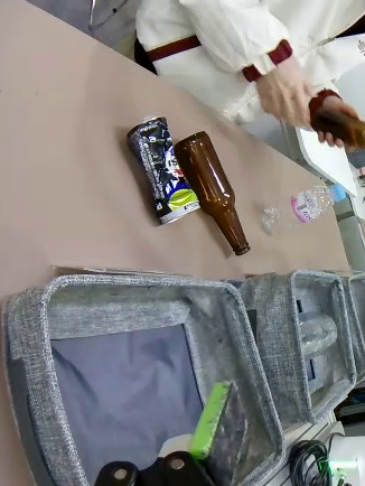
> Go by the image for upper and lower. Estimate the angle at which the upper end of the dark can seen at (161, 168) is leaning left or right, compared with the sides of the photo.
Left by 22 deg
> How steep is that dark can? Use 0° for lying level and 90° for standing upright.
1 deg
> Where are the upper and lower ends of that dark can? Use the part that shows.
(142, 120) and (182, 216)
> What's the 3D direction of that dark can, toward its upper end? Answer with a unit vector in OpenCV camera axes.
x=-0.43, y=-0.90, z=-0.09
